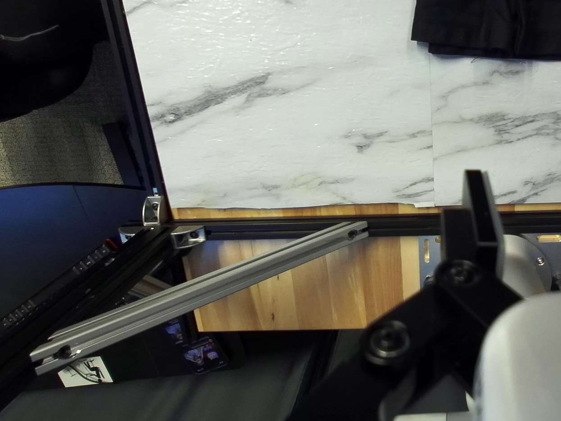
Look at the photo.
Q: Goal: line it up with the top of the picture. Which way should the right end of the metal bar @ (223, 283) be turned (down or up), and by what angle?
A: Turn it 21 deg down
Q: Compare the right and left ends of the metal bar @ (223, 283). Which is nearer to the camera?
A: Left
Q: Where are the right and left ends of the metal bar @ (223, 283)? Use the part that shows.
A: (367, 226) and (31, 358)
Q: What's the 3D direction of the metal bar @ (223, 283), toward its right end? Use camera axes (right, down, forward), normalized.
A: x=0.89, y=-0.30, z=0.34
